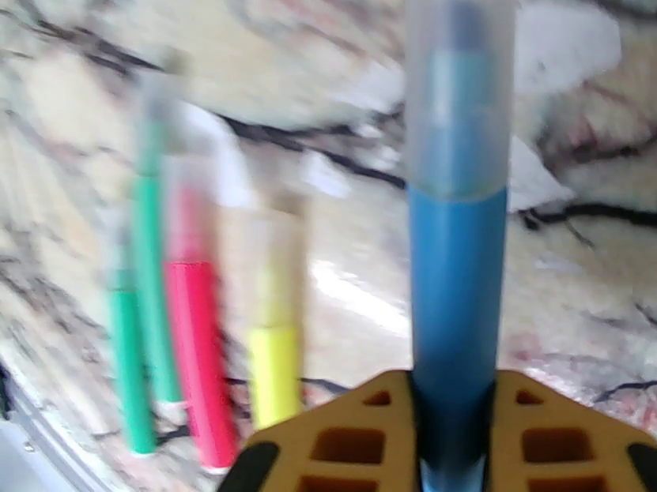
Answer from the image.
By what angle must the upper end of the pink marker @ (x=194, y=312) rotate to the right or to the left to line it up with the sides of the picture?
turn it right by 5°
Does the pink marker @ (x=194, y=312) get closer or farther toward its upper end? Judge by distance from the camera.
closer
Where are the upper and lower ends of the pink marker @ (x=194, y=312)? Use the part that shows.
(x=190, y=147) and (x=217, y=471)
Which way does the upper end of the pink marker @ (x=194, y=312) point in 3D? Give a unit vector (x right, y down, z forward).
[0.04, -0.97, -0.26]
